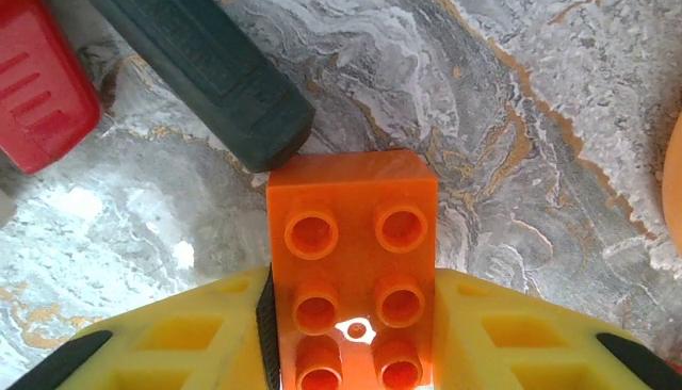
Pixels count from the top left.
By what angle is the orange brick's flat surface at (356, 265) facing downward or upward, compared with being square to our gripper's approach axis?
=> Up by 14 degrees
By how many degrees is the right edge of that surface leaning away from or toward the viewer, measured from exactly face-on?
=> Away by 3 degrees
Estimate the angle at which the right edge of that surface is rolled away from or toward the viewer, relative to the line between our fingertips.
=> Away by 2 degrees
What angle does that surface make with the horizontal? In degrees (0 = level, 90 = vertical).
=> 5 degrees
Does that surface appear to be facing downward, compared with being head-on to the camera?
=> Yes
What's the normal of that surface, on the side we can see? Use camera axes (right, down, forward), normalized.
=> [0.02, 0.34, -0.94]
